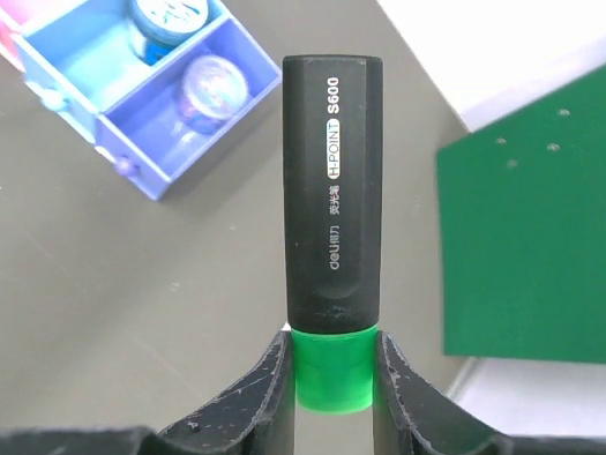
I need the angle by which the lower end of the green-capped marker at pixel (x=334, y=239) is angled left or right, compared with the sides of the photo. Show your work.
Ends: lower (x=334, y=412); upper (x=334, y=55)
Result: 0°
